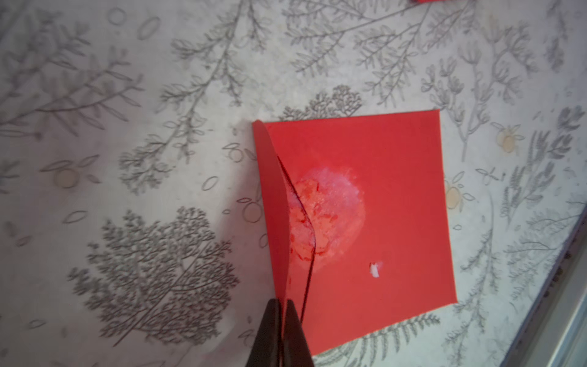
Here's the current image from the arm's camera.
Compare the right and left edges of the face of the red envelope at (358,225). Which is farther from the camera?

Right.

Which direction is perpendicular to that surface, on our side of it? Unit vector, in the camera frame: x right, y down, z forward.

[0.29, 0.00, -0.96]

